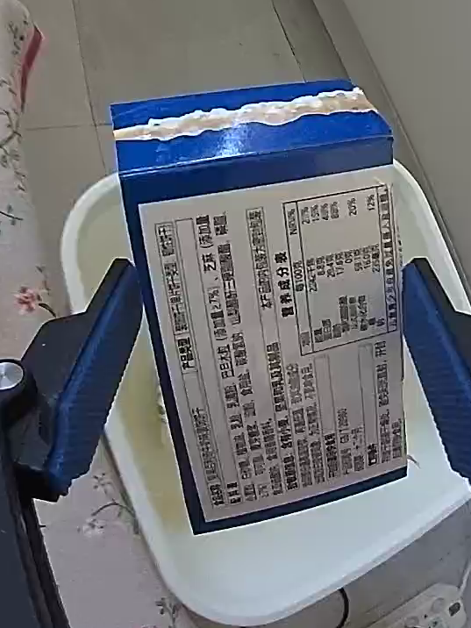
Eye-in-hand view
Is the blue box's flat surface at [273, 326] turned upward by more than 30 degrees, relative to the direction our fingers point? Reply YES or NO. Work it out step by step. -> Normal (right, down, forward): [0.21, 0.32, -0.92]
Fingers: [0.05, -0.56, 0.83]
Result: NO
